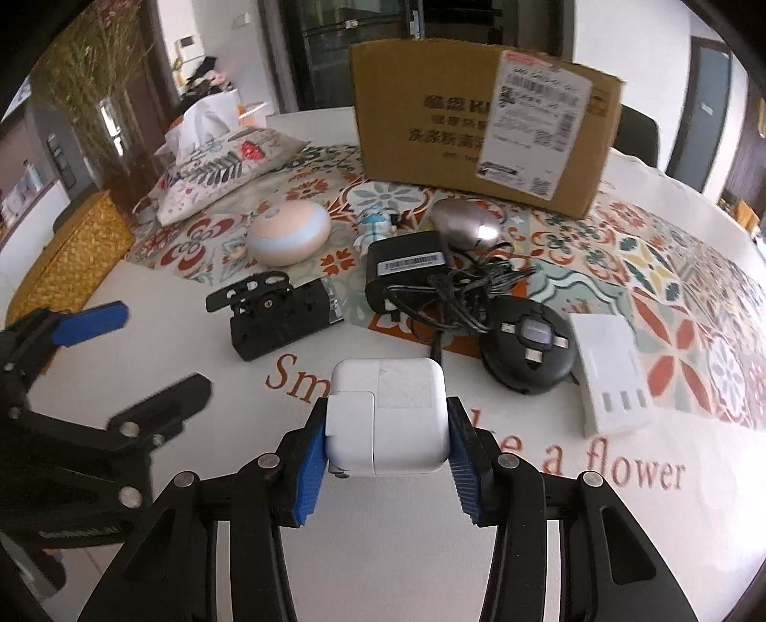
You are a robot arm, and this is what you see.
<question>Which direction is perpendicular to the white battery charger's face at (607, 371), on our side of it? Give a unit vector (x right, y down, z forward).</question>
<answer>[-0.08, -0.61, -0.79]</answer>
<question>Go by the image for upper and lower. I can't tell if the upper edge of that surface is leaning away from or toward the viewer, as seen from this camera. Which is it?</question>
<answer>Away from the viewer</answer>
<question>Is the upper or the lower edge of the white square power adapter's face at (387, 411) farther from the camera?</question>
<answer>The upper edge</answer>
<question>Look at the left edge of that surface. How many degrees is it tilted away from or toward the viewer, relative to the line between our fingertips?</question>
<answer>2° away from the viewer</answer>
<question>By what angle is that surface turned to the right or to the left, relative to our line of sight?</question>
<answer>1° to the left</answer>
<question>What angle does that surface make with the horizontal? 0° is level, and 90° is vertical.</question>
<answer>3°</answer>
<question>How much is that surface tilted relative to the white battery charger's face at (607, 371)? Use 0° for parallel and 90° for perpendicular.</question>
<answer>3°</answer>
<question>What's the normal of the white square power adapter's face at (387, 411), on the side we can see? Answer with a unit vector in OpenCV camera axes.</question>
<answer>[-0.04, -0.63, -0.78]</answer>
